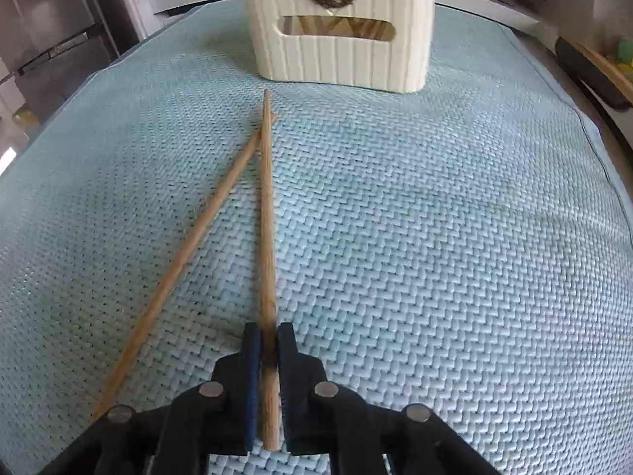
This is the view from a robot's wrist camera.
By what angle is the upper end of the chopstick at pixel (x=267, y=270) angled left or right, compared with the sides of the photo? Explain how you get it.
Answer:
Ends: upper (x=265, y=89); lower (x=270, y=450)
Result: 1° left
